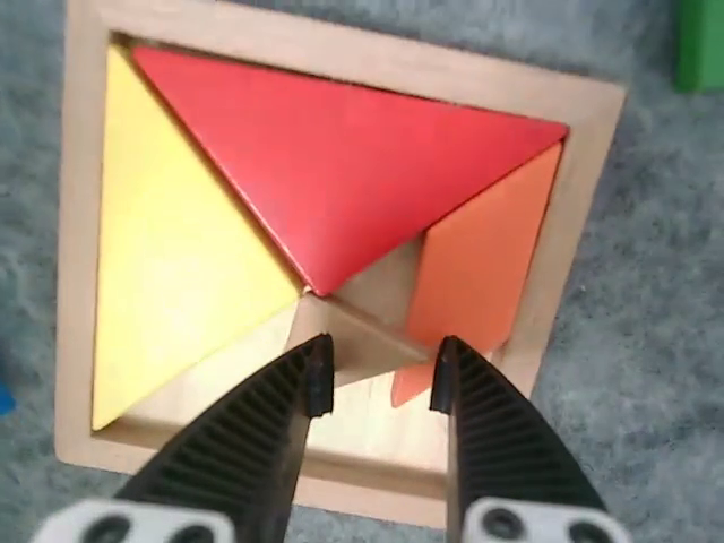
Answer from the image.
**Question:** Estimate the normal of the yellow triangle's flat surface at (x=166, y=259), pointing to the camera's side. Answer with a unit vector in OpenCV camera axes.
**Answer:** [-0.08, 0.26, -0.96]

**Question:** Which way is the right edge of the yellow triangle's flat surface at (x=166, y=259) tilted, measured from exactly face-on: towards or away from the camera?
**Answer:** towards

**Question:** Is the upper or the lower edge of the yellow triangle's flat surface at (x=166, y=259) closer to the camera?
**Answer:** upper

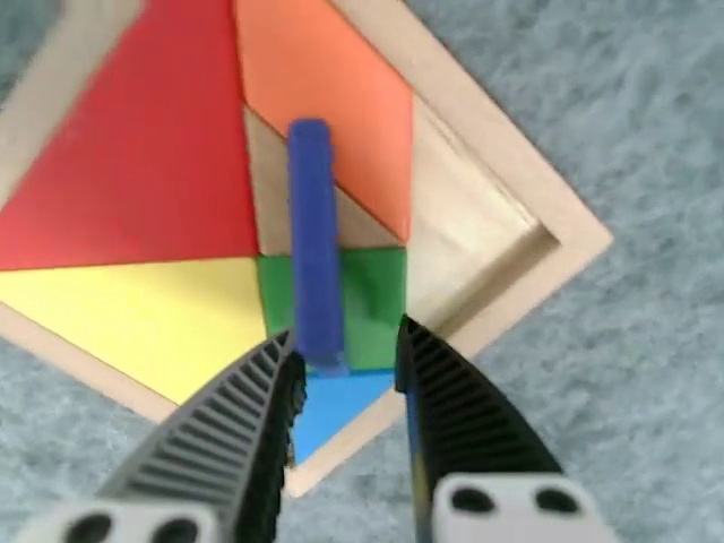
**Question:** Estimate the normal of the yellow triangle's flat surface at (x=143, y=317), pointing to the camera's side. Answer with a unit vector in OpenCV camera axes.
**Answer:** [0.06, 0.46, -0.89]

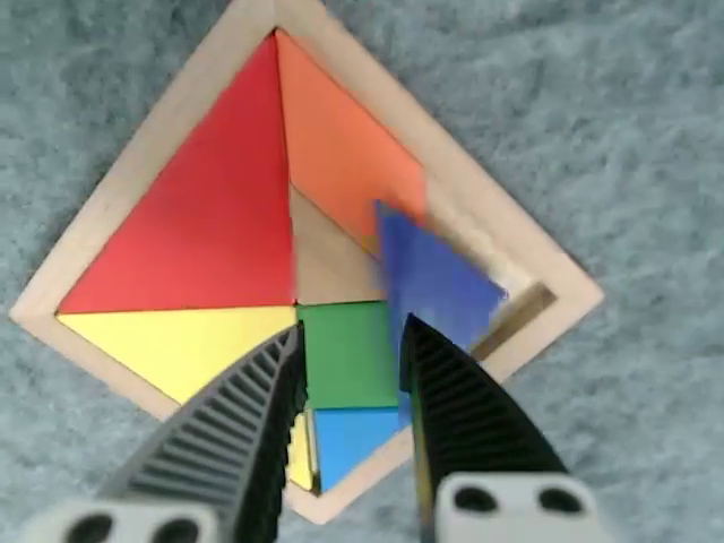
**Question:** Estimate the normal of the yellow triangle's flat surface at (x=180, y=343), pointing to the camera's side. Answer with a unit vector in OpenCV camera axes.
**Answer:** [-0.01, 0.39, -0.92]

